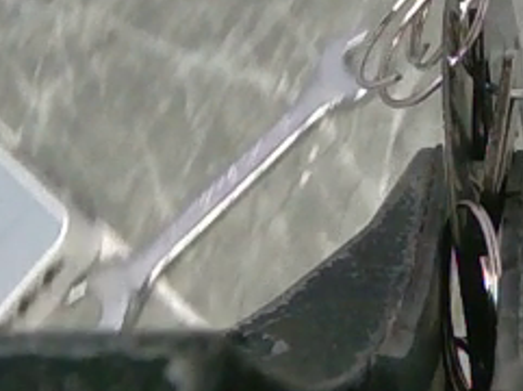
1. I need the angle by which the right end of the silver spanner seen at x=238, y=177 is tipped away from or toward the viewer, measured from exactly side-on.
7° toward the viewer
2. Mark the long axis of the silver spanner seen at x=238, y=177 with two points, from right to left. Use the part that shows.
x=372, y=49 and x=90, y=319
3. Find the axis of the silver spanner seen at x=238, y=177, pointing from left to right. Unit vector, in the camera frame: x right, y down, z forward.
[0.71, -0.70, -0.11]
